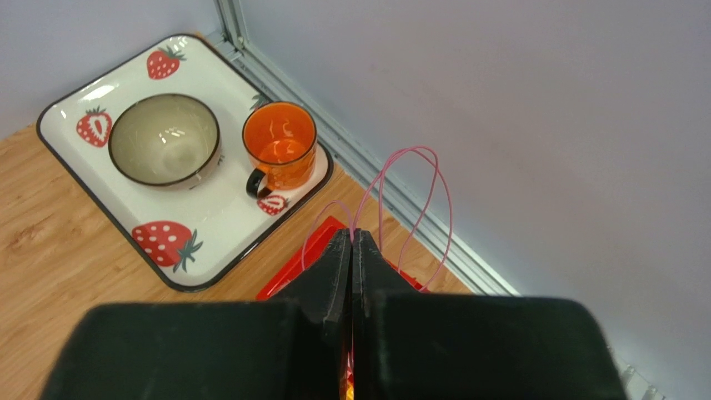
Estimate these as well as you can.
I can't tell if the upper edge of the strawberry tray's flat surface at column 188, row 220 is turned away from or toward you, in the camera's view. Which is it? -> away
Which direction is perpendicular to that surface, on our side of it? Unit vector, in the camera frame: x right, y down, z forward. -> (0.12, -0.38, -0.92)
